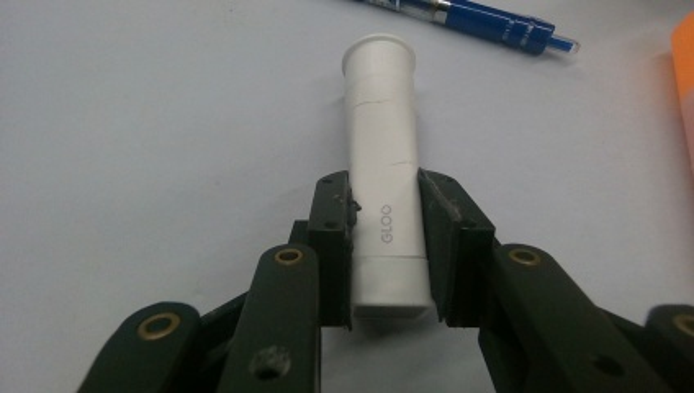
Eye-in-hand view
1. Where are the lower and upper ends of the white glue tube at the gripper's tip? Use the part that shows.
390,317 and 378,34
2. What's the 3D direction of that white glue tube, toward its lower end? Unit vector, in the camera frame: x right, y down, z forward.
[-0.01, 0.89, -0.47]
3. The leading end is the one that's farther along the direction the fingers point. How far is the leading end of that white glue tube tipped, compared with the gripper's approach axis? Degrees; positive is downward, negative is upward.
-45
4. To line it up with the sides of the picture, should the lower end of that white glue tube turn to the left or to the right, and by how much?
turn it 2 degrees left
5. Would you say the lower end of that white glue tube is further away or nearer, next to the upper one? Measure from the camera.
nearer
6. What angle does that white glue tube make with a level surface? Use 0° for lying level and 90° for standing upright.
2 degrees
